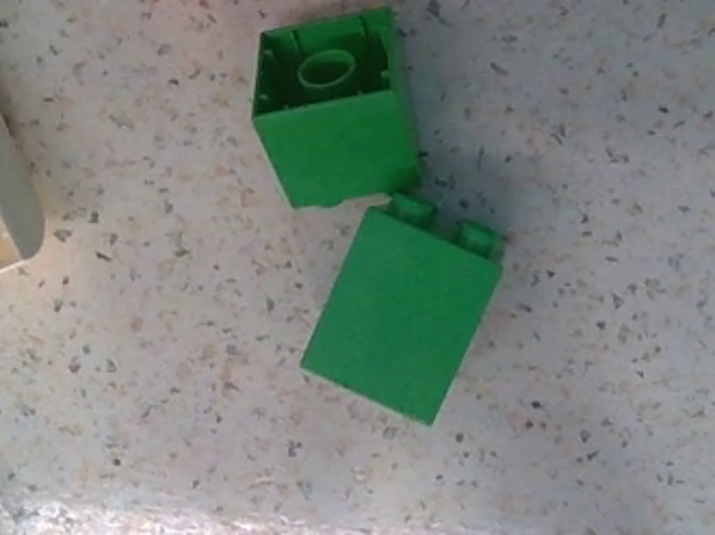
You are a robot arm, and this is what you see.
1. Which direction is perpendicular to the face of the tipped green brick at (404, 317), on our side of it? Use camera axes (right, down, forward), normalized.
[-0.16, 0.11, -0.98]
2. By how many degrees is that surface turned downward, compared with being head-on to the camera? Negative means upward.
9
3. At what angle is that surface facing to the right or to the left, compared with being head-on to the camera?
6° left
